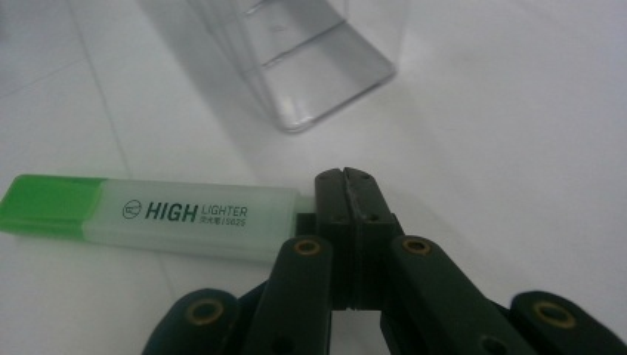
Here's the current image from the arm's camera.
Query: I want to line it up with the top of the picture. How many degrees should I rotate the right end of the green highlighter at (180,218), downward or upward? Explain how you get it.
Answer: Ends: right (311,228); left (0,204)
Result: Turn it upward by 4 deg.
